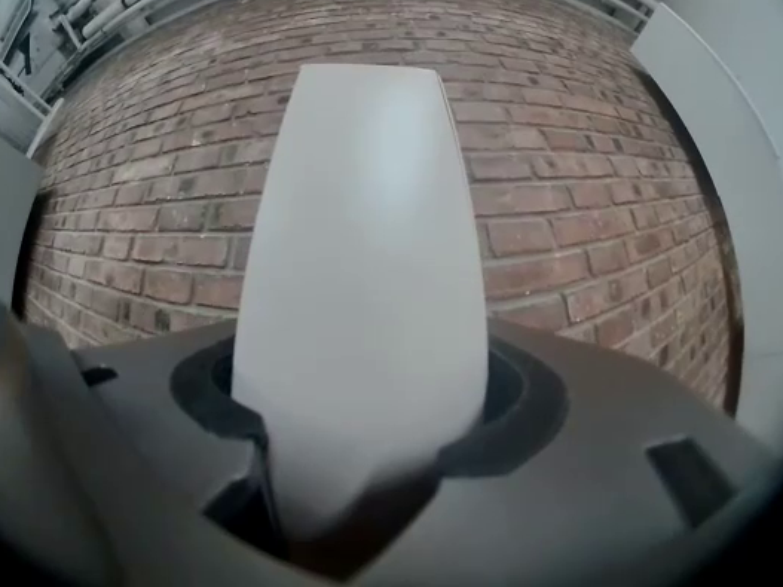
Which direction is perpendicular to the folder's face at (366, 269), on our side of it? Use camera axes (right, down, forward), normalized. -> x=0.16, y=0.01, z=-0.99
